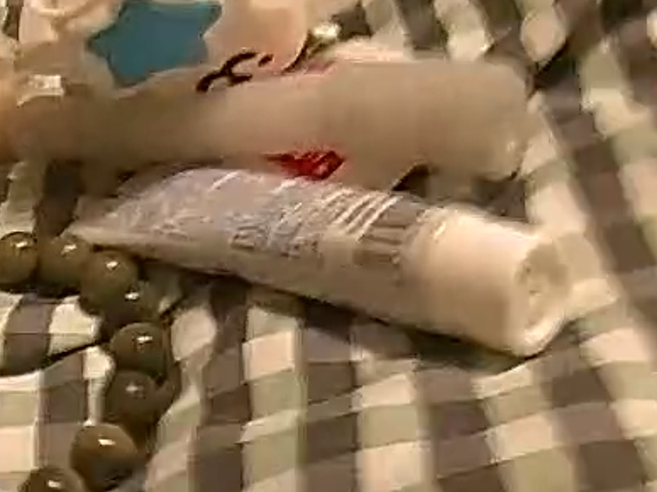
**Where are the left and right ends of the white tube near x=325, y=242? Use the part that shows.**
x=77, y=194 and x=569, y=304

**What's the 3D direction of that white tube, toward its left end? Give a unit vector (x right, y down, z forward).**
x=-0.72, y=-0.16, z=0.67

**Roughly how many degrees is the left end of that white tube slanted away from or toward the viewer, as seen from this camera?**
away by 46°

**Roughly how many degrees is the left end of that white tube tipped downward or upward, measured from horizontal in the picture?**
up by 13°

